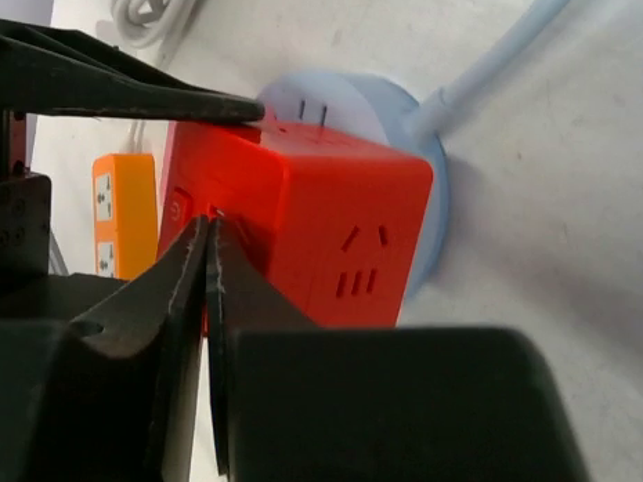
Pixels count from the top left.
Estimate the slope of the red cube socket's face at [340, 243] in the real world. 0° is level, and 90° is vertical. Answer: 88°
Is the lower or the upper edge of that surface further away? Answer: the lower edge
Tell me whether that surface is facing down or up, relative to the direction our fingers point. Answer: up
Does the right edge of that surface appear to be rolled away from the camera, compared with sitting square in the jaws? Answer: yes
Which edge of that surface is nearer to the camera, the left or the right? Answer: the left edge
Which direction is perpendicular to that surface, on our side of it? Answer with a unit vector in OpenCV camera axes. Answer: (0.62, 0.36, -0.69)
